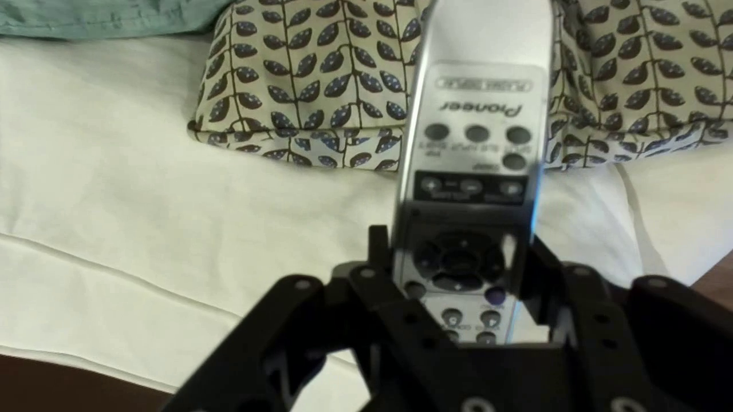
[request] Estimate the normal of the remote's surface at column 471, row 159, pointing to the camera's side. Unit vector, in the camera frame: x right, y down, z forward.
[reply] (-0.12, 0.24, -0.96)
